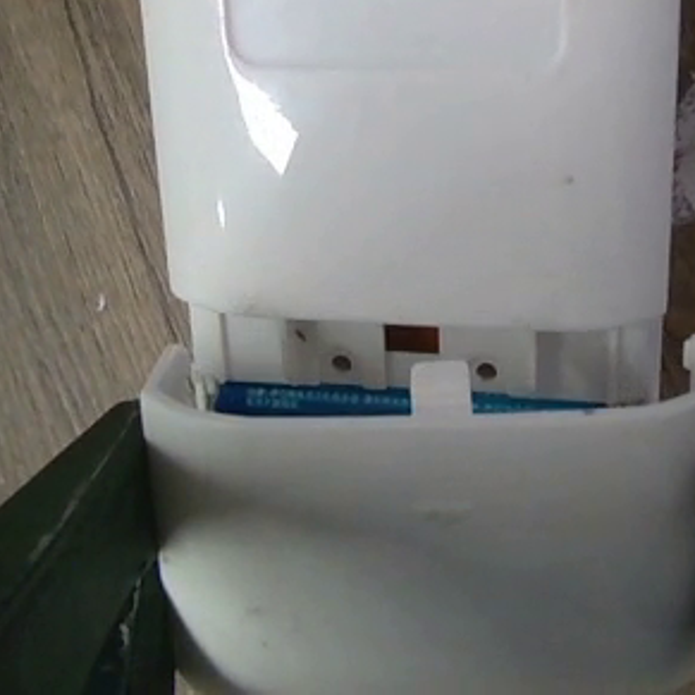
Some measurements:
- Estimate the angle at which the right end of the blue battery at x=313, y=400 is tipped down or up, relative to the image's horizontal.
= 1° down.
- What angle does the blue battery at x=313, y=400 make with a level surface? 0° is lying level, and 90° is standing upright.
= 7°.
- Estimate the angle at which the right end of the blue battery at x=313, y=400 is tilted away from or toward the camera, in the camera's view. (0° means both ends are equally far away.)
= 14° toward the camera.
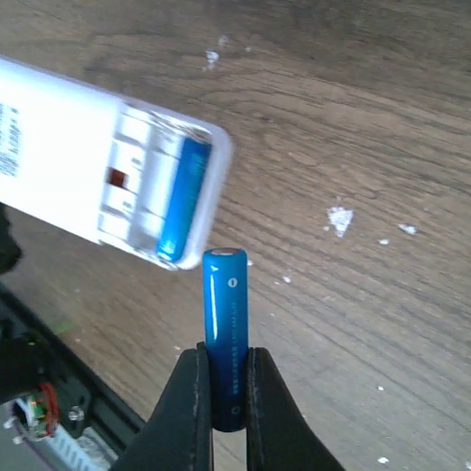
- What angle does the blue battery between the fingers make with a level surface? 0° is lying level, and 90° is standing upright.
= 4°.
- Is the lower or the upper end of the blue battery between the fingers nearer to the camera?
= The upper end.
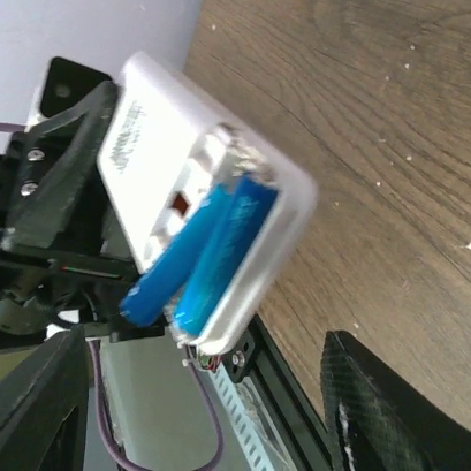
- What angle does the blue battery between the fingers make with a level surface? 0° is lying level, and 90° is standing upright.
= 13°.
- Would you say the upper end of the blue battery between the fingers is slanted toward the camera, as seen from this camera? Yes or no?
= Yes.
